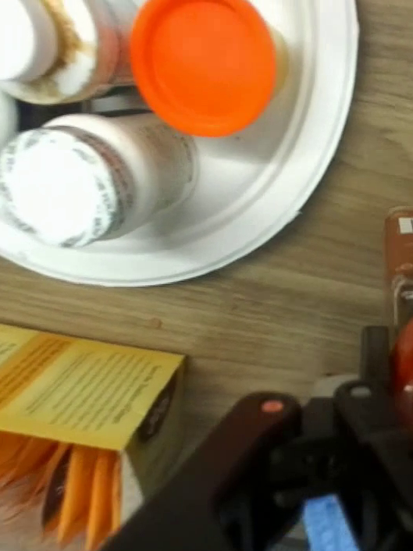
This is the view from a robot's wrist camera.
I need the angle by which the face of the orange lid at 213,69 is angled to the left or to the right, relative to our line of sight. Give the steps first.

Normal (right, down, forward): [-0.32, 0.31, -0.89]
Result: Left by 18°

